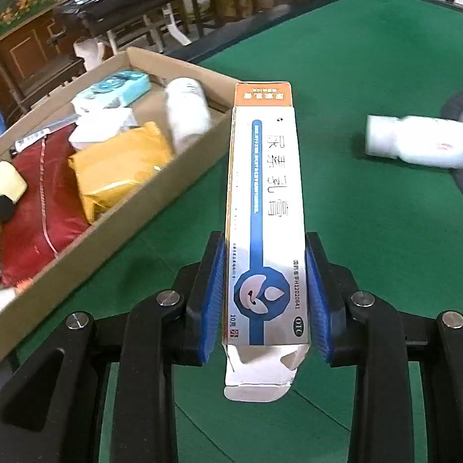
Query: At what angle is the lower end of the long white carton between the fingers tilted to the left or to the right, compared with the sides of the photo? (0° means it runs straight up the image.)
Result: to the right by 1°
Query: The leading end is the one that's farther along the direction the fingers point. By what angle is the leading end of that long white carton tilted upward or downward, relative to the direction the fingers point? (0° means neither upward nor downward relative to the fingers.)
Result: upward by 42°
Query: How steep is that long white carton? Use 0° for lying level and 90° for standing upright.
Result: 12°
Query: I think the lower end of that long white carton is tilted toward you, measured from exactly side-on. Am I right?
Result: yep
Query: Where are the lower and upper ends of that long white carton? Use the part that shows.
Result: <268, 401> and <261, 82>
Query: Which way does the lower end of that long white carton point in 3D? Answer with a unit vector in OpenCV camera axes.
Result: (-0.03, 0.94, -0.34)
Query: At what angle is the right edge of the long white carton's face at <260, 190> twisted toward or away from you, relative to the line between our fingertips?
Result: 0°
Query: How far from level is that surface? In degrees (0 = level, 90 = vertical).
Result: 12°
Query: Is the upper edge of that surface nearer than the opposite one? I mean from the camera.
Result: nope
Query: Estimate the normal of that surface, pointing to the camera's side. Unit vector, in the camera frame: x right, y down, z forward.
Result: (-0.09, -0.38, -0.92)
